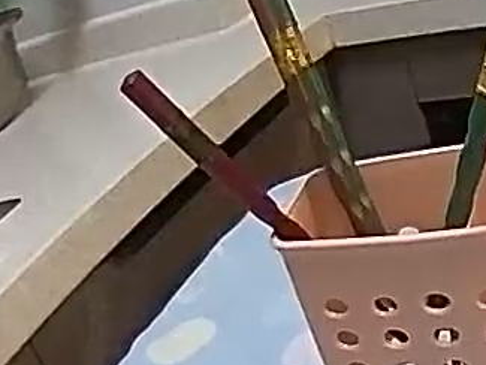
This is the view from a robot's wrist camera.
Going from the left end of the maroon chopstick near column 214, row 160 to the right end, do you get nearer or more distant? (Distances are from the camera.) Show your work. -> Ends: right column 304, row 245; left column 125, row 75
Axis, left to right (right, down, forward): [0.66, 0.60, 0.45]
Result: more distant
